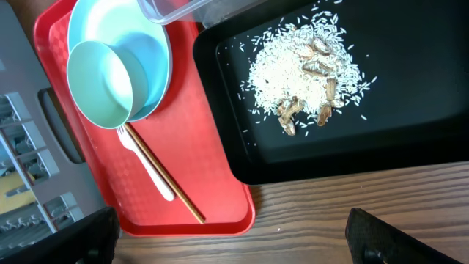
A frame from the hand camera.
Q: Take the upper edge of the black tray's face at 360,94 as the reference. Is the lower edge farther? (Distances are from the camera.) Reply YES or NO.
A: YES
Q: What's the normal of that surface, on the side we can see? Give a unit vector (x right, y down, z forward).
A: [-0.35, 0.29, -0.89]
